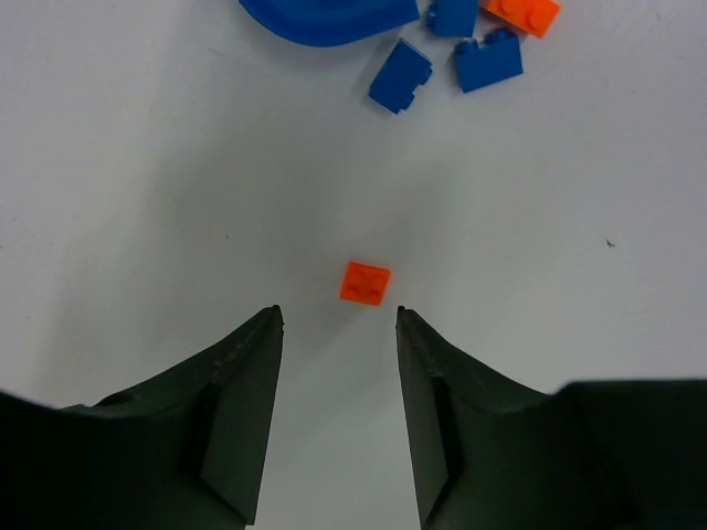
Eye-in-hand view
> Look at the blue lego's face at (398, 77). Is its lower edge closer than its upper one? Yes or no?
No
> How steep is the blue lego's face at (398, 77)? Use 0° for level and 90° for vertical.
3°
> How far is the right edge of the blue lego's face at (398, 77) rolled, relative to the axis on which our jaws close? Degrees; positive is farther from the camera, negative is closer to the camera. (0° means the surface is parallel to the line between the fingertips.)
-5
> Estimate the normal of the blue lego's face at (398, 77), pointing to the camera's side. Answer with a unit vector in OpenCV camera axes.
[-0.09, 0.57, -0.82]
